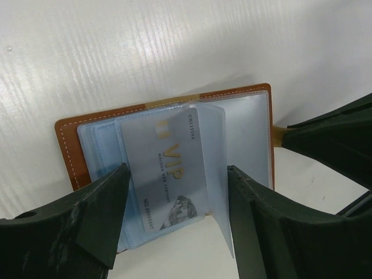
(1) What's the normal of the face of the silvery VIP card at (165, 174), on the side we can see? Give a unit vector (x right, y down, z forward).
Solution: x=0.38, y=0.17, z=-0.91
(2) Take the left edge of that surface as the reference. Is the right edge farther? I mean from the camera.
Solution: yes
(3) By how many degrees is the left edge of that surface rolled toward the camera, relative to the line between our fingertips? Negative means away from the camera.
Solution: 23
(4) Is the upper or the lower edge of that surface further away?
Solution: the lower edge
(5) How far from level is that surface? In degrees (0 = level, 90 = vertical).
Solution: 3 deg
